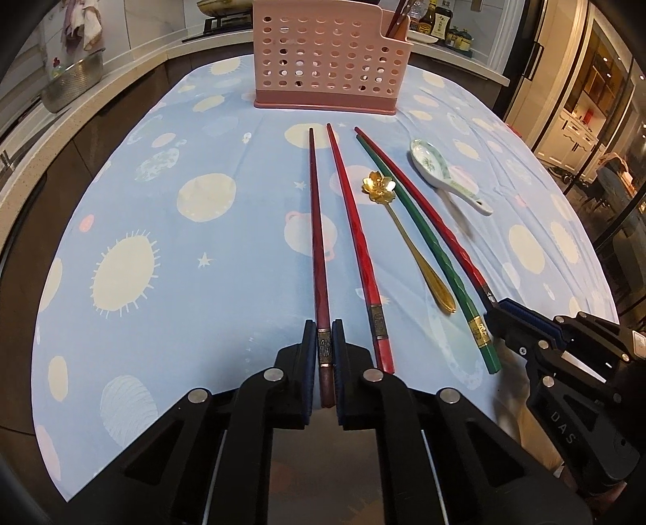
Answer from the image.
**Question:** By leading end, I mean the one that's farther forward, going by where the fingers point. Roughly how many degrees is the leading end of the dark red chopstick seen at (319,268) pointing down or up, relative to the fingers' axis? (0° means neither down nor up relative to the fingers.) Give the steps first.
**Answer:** Ends: upper (310,128); lower (328,407)
Axis, lower to upper (right, down, forward): [-0.06, -0.85, 0.52]
Fingers: [-0.01, -0.27, 0.96]
Result: Up by 43°

